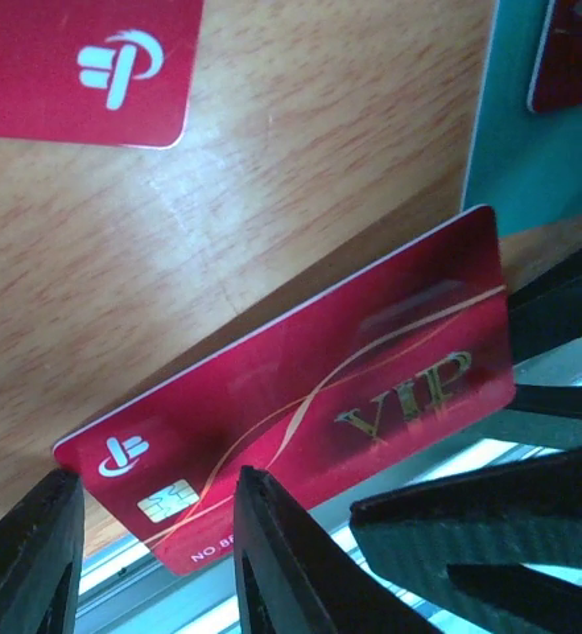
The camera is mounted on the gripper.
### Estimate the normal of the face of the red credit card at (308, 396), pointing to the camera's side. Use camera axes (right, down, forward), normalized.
(0.43, 0.45, -0.78)

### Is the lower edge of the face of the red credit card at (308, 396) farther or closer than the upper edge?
Farther.

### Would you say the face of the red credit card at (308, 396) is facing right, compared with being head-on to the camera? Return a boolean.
True

